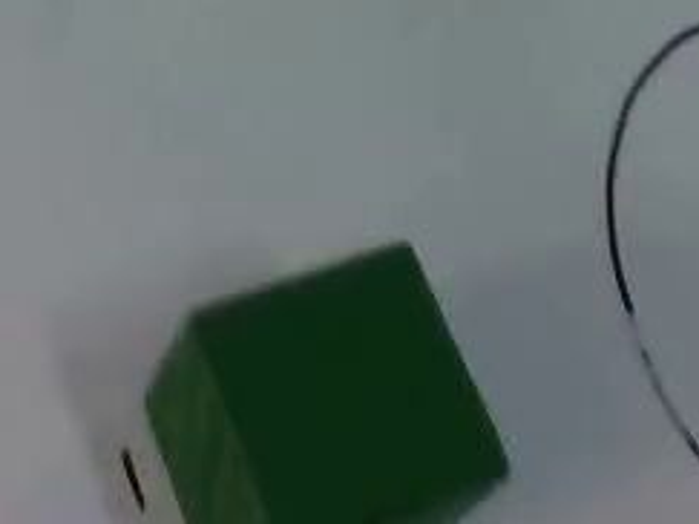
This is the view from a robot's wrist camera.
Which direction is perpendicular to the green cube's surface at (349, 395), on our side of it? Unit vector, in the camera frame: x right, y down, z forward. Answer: (0.23, -0.38, -0.90)
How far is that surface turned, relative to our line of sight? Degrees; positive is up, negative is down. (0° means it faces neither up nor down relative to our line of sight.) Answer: 19
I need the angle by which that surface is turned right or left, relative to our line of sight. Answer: Right by 14 deg
